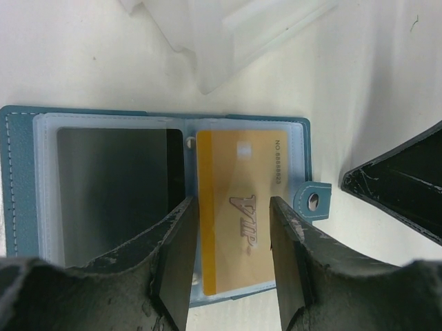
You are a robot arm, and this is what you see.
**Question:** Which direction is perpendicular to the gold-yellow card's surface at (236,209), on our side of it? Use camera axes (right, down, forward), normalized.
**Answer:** [0.39, 0.01, -0.92]

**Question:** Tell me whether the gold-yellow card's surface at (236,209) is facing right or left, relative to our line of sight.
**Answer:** Right

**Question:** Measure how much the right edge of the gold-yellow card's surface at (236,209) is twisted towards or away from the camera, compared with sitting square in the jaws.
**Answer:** Away from the camera by 26 deg

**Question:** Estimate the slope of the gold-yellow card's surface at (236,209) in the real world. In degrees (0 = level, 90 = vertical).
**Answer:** 1 deg

